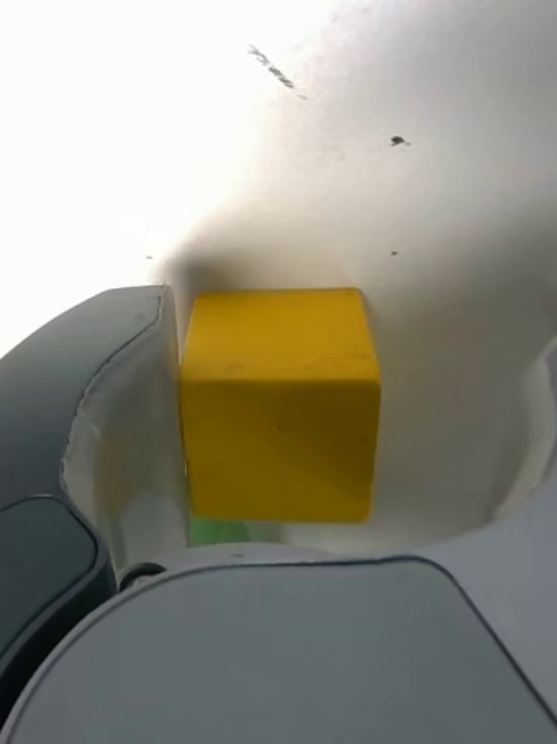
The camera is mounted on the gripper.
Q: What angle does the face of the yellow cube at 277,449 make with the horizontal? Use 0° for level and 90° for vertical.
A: 6 degrees
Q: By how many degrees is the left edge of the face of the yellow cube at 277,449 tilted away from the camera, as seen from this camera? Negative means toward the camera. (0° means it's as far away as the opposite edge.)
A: 0
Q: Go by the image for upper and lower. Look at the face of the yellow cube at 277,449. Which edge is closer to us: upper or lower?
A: the upper edge
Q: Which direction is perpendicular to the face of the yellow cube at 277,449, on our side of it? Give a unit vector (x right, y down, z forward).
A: (0.01, 0.46, -0.89)
